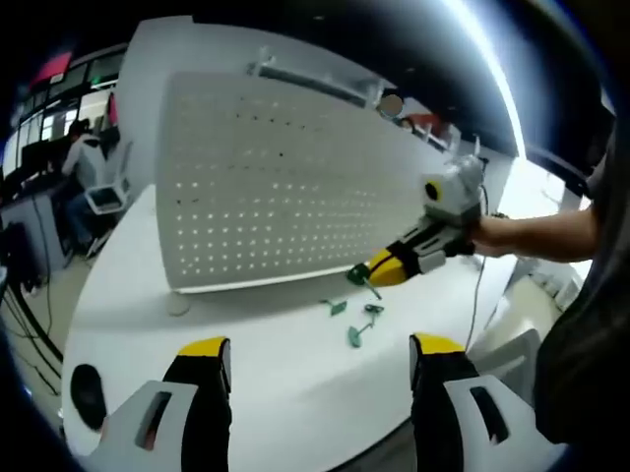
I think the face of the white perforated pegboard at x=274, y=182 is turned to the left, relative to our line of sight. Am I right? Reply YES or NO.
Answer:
NO
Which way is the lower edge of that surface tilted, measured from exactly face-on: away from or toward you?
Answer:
Away
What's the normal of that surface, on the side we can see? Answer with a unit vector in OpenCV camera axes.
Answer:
(0.48, 0.48, -0.73)
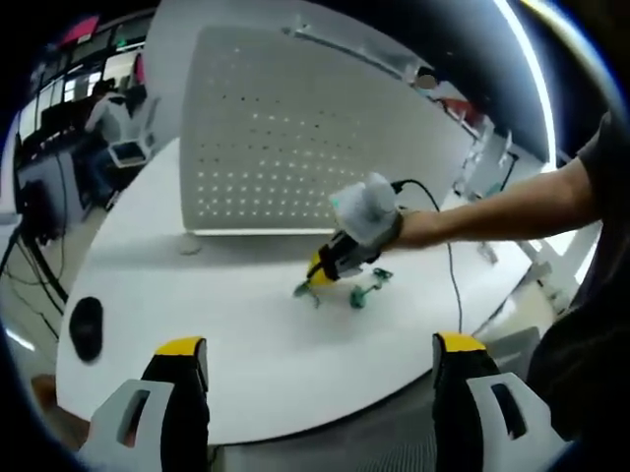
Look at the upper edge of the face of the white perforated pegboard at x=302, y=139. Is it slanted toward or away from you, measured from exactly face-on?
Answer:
Toward
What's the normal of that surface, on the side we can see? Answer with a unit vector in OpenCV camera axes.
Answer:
(0.35, 0.63, -0.69)
